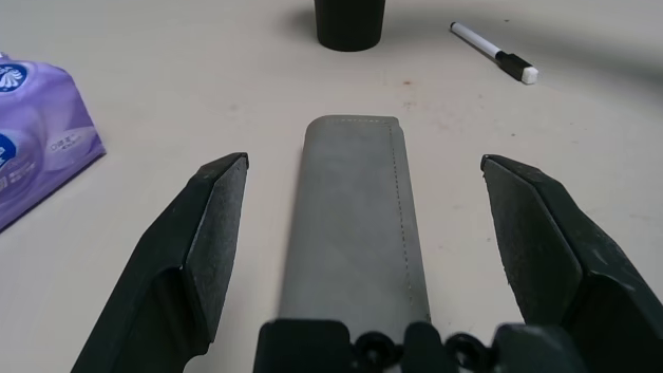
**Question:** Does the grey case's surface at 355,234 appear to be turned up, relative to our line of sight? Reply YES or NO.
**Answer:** YES

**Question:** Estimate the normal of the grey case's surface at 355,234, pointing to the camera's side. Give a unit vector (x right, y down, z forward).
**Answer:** (-0.02, -0.69, -0.72)

